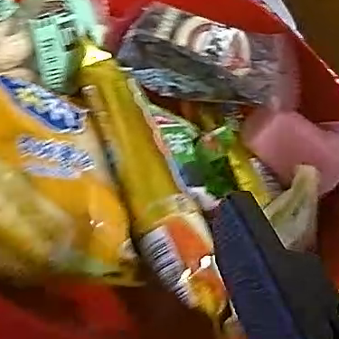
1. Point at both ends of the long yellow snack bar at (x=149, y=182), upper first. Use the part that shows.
(x=87, y=38) and (x=209, y=326)
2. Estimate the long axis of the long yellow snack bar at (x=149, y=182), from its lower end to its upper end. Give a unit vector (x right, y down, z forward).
(-0.38, -0.83, 0.40)
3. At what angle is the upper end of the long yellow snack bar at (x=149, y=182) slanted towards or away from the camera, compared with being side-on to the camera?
25° away
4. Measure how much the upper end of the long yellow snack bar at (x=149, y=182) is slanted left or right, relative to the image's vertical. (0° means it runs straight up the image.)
23° left
